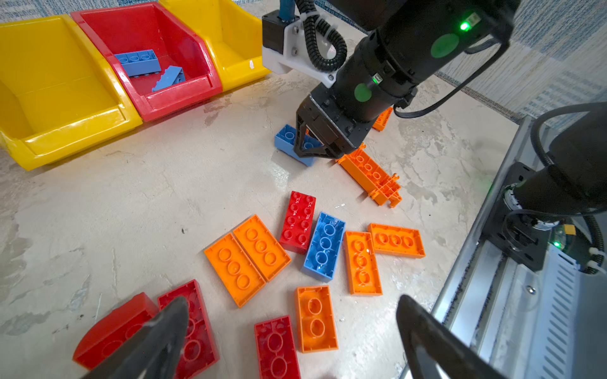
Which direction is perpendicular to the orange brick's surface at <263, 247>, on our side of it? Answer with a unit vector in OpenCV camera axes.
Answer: [0.20, -0.52, -0.83]
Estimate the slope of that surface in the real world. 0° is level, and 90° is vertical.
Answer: 1°.
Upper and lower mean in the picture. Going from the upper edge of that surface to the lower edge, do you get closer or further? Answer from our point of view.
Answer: Closer.
